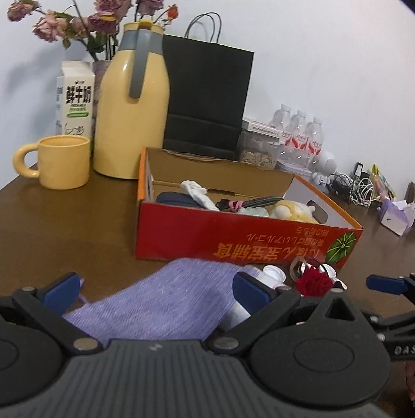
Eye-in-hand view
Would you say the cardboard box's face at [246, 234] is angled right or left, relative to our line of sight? right
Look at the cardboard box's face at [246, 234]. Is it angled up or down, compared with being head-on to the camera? down
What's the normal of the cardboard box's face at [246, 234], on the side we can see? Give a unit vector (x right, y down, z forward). (0.20, 0.51, -0.84)
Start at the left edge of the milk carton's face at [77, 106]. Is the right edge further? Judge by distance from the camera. yes
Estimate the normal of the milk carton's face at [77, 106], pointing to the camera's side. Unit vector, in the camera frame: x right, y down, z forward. (0.67, 0.44, -0.60)
